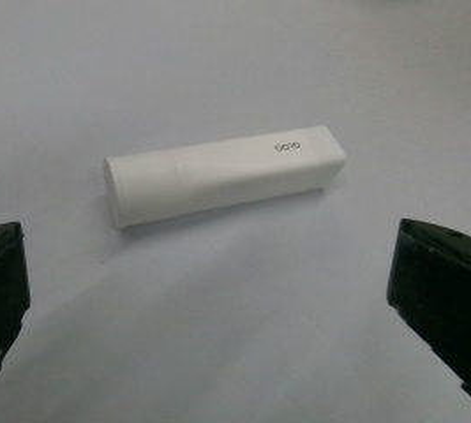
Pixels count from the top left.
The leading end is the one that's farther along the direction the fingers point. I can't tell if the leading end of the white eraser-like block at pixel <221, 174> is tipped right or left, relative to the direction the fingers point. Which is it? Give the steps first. Ends: right <344, 152>; left <107, 195>
Axis, left to right (right, down, forward): [0.89, -0.19, 0.42]
Fingers: [-0.17, -0.30, 0.94]
Result: right
